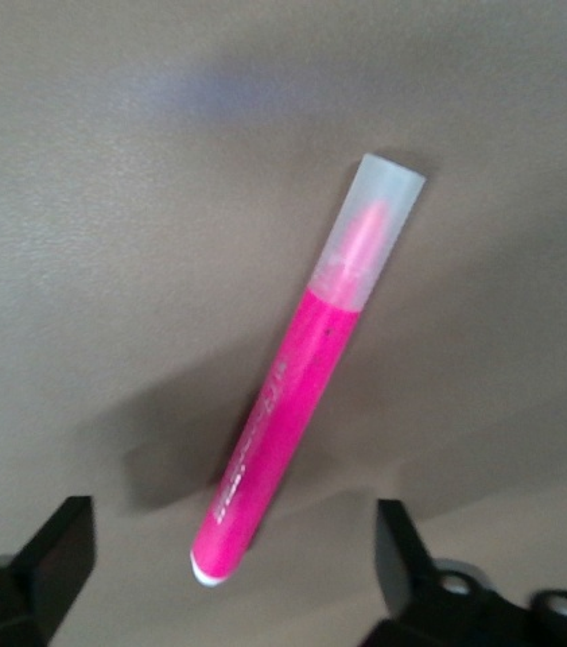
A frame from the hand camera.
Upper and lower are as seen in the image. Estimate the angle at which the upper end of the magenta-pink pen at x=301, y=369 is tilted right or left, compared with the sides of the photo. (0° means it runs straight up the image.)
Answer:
Right by 25 deg
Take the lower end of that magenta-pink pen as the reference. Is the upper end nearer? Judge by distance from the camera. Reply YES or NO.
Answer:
YES
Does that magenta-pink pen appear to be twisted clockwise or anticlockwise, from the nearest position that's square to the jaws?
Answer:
Clockwise
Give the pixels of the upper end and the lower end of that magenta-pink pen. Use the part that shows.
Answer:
x=395, y=164 and x=201, y=583
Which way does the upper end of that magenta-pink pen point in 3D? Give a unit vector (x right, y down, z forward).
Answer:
(0.39, -0.88, -0.26)
